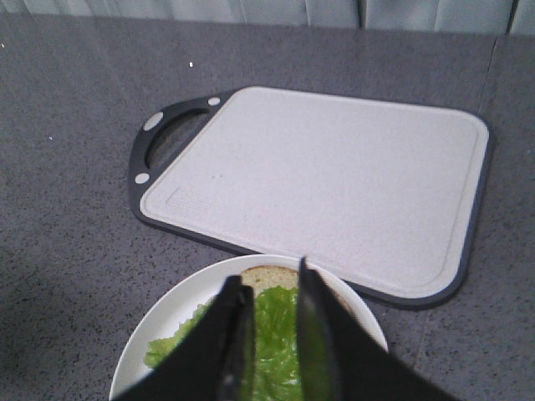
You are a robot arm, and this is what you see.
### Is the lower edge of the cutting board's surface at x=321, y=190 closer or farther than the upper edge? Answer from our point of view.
closer

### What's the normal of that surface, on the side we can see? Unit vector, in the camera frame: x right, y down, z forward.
[-0.16, -0.69, -0.71]

